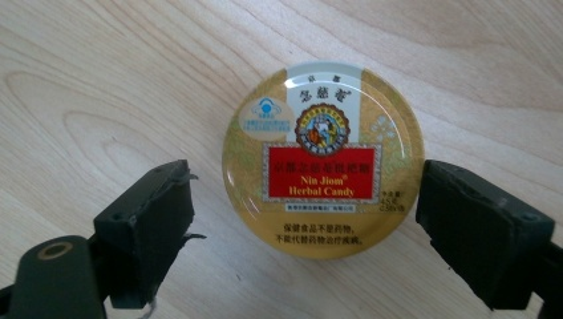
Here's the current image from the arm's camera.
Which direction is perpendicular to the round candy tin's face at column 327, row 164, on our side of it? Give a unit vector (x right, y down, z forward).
(-0.03, 0.12, -0.99)
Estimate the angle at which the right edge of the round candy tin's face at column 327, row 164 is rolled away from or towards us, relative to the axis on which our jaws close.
2° towards
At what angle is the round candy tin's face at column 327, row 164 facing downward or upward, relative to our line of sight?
8° down
